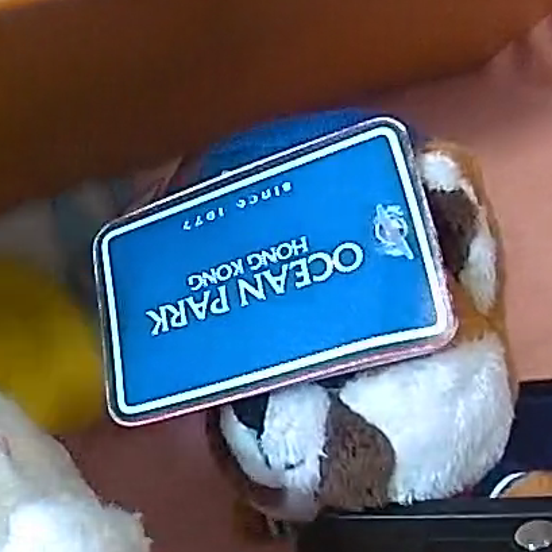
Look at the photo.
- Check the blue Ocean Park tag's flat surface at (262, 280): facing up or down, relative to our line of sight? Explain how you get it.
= Normal (right, down, forward): (-0.46, -0.28, -0.84)
Result: Up.
